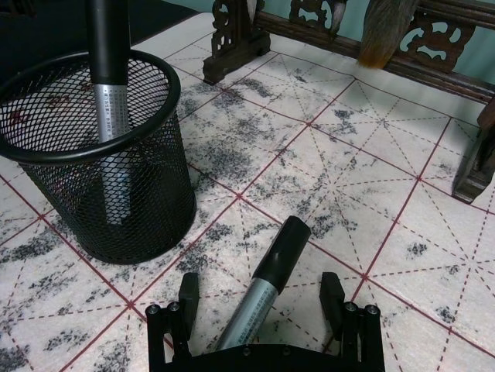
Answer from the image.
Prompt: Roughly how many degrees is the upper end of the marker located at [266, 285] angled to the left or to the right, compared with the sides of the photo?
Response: Right by 30°

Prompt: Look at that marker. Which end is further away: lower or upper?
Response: Upper

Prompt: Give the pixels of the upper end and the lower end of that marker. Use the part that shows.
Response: [303, 221] and [225, 356]

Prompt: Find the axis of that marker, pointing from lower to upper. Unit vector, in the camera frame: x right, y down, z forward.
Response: x=0.52, y=-0.69, z=0.51

